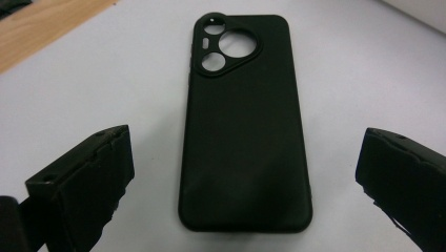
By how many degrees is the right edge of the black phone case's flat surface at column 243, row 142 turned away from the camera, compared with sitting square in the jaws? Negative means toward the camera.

-2

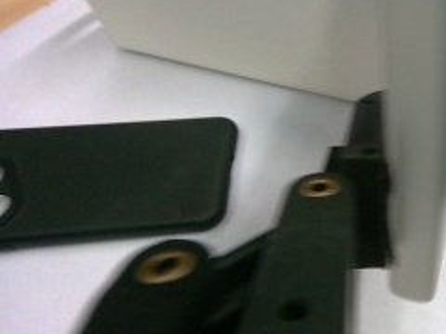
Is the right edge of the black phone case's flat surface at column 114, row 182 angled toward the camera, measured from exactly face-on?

yes

